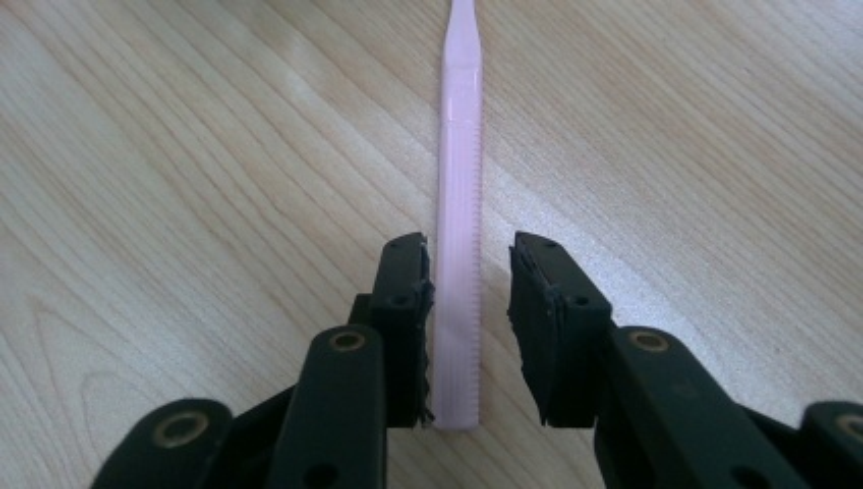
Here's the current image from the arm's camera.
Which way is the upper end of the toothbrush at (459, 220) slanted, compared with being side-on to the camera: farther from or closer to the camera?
Farther from the camera
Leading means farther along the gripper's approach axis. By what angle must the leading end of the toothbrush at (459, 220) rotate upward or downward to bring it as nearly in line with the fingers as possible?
Turn it 63° downward
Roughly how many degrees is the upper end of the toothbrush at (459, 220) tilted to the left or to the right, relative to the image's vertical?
1° to the right
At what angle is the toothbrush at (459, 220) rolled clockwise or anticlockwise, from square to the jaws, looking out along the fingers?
1° clockwise
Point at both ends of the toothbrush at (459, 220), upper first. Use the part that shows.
(463, 0) and (456, 429)
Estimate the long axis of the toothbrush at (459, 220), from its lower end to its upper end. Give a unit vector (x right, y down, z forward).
x=0.03, y=-0.99, z=0.16
